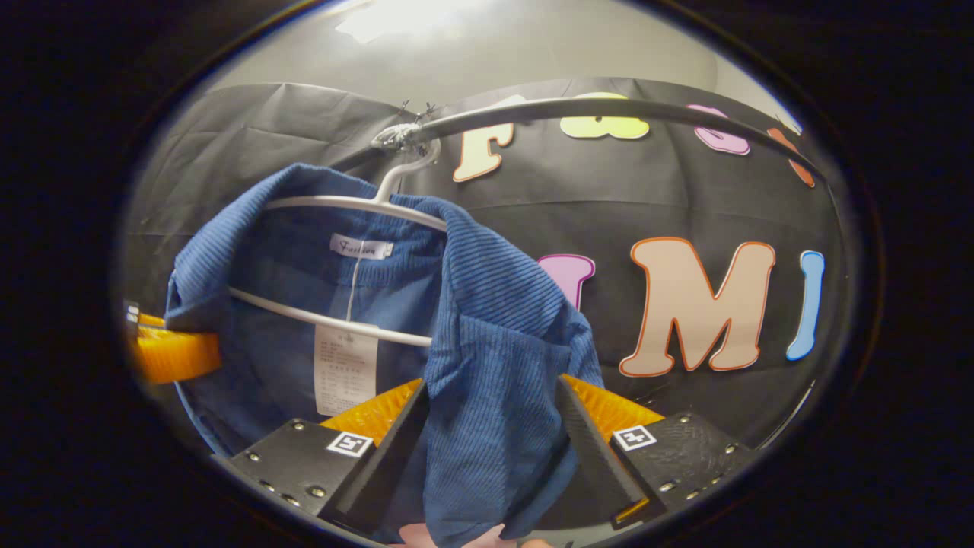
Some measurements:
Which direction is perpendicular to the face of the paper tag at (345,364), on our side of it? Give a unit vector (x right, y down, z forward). [0.30, 0.01, -0.95]
